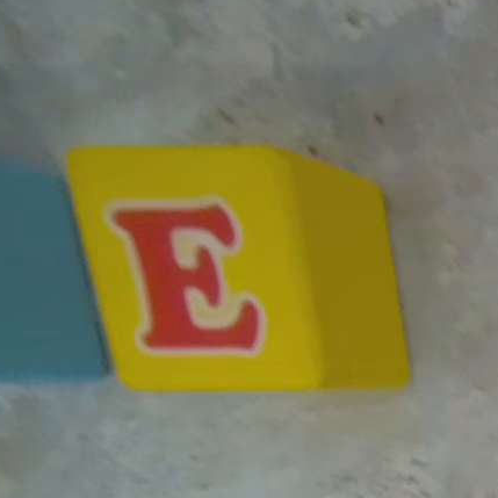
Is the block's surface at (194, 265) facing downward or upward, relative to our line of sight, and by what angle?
upward by 2 degrees

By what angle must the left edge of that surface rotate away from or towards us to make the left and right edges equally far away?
turn it towards us by 42 degrees

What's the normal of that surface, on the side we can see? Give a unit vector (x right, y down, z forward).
(-0.64, -0.05, -0.77)

